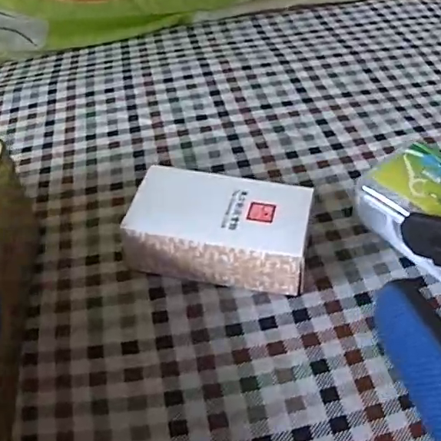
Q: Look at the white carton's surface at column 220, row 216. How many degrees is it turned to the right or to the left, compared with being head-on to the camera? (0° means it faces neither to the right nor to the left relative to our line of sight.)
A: 4 degrees left
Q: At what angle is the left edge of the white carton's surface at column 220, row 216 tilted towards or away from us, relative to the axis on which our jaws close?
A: 7 degrees away
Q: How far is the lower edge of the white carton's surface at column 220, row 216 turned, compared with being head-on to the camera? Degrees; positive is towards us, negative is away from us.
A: 43
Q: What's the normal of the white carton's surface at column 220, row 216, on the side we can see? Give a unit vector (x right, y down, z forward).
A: [-0.05, -0.68, -0.74]
